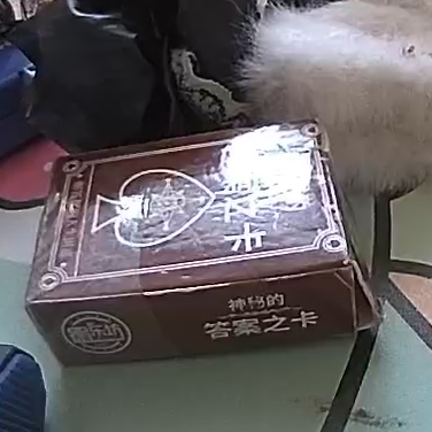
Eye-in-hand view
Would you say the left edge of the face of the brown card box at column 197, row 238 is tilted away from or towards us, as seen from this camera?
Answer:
away
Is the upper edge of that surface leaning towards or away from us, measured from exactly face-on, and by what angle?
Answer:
43 degrees away
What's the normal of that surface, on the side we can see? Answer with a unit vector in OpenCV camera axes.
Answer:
[-0.18, -0.69, -0.70]
